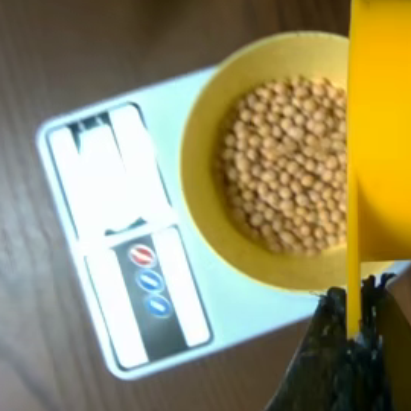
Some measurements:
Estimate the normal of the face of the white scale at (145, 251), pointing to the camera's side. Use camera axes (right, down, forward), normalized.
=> x=-0.24, y=0.08, z=-0.97
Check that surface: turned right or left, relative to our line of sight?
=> left
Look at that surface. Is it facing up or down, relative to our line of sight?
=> down
